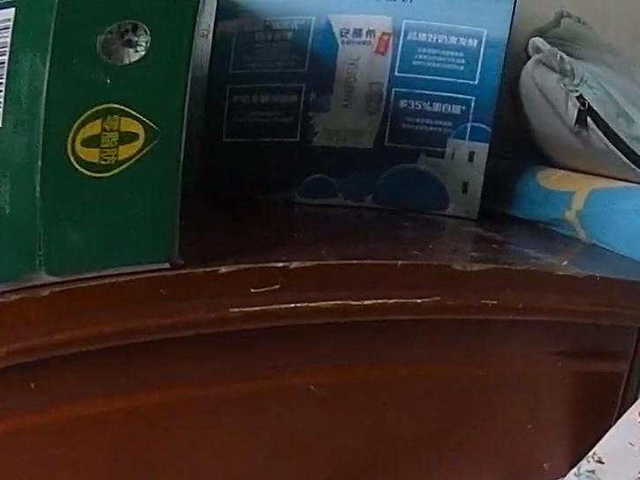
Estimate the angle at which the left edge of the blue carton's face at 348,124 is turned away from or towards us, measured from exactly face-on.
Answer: Away from us by 7°.
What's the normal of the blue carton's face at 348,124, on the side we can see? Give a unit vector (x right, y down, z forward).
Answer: x=-0.16, y=0.15, z=-0.98
